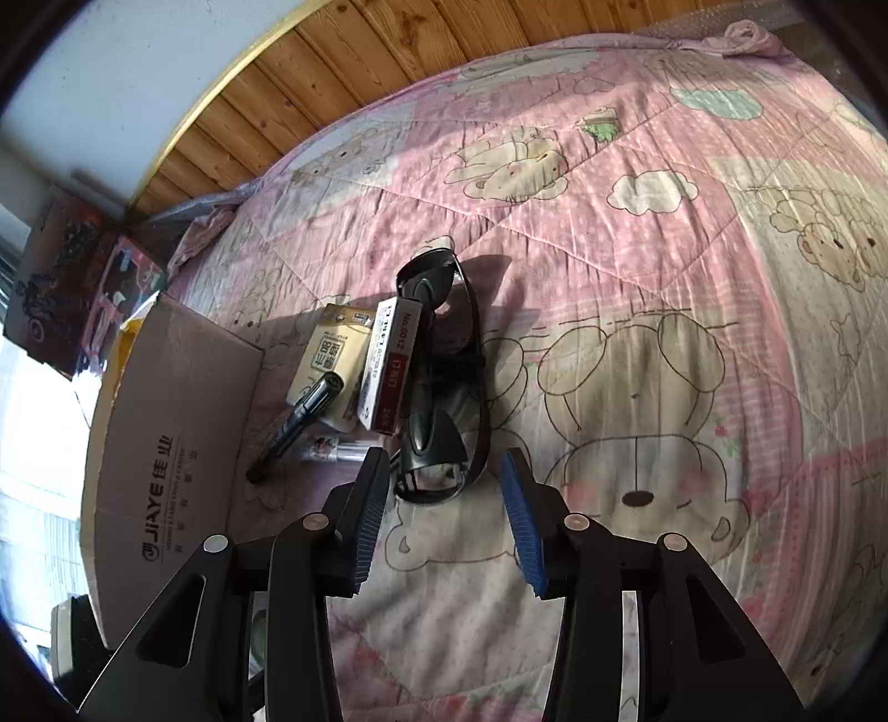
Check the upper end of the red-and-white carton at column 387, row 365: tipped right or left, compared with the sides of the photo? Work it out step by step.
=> Ends: upper column 400, row 297; lower column 376, row 433
Result: Right.
